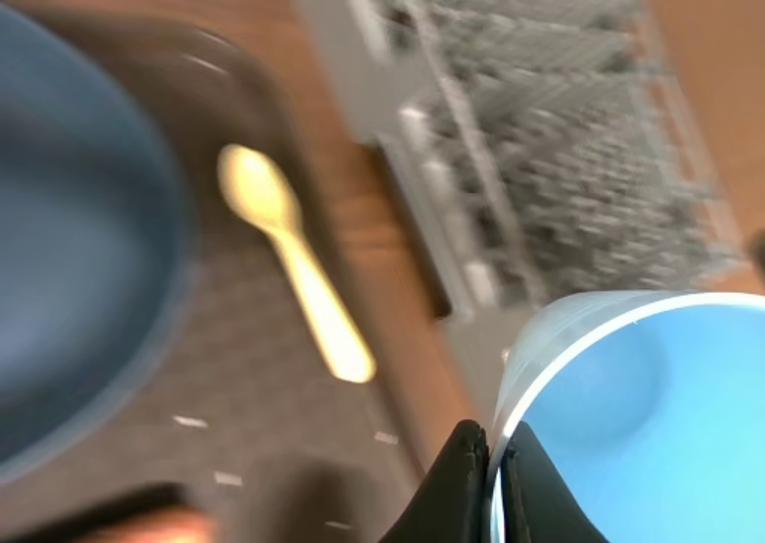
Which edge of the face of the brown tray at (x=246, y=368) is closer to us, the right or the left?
left
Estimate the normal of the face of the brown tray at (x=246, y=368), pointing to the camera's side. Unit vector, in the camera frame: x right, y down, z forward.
x=0.57, y=-0.24, z=-0.78
